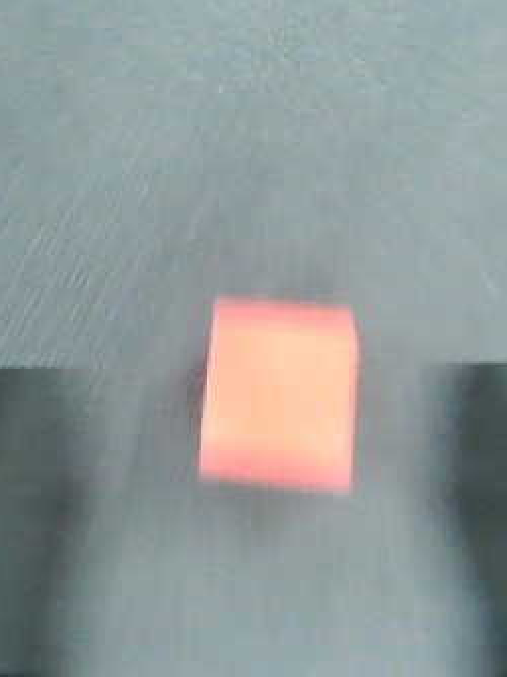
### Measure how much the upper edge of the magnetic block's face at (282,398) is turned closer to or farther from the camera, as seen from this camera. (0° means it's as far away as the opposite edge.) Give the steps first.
Normal (right, down, forward): [0.01, -0.19, -0.98]
Result: 8 deg farther

